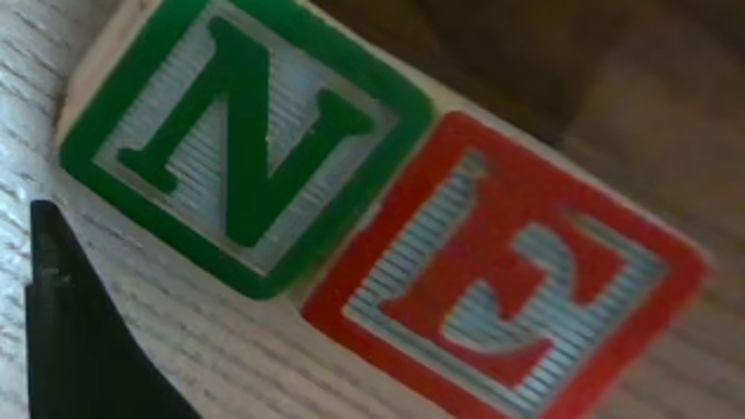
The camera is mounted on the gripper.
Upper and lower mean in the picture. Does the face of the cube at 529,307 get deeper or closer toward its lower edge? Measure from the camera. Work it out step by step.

Normal (right, down, forward): (0.27, 0.39, -0.88)
Result: deeper

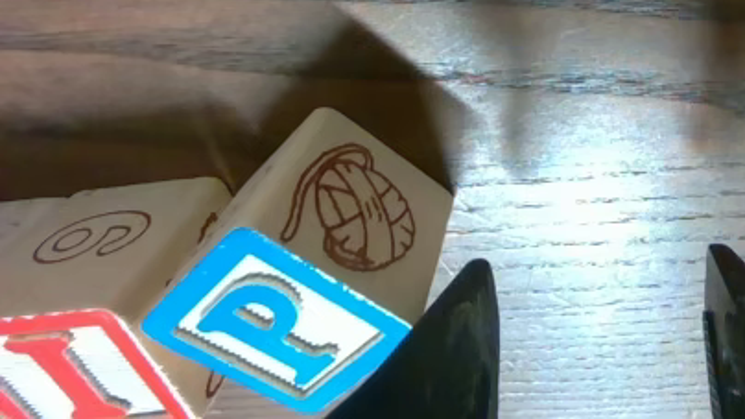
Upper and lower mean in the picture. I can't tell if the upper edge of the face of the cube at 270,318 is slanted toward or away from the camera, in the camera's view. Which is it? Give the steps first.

Normal (right, down, forward): (-0.25, 0.60, -0.76)
Result: toward

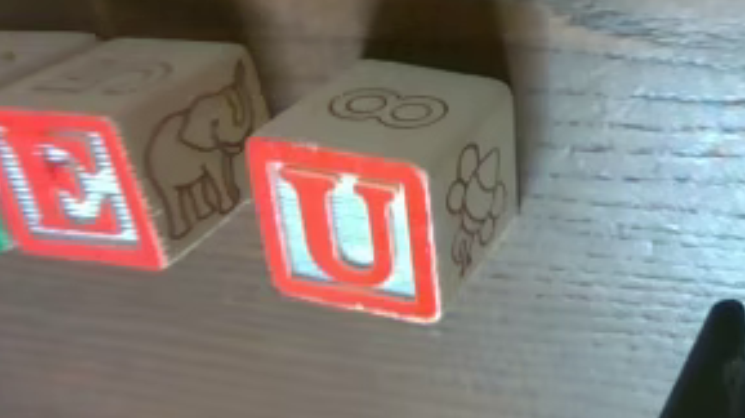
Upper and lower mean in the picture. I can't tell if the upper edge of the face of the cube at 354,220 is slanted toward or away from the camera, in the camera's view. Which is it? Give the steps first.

Normal (right, down, forward): (-0.51, 0.50, -0.70)
Result: toward

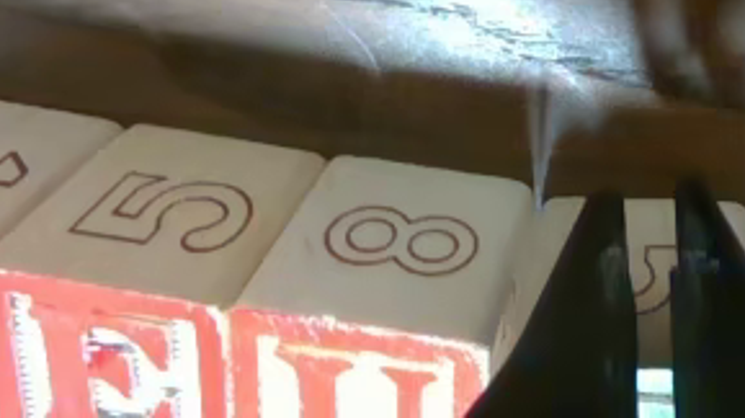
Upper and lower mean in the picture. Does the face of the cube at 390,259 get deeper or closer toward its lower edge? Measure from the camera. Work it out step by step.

Normal (right, down, forward): (-0.04, -0.77, -0.63)
Result: closer

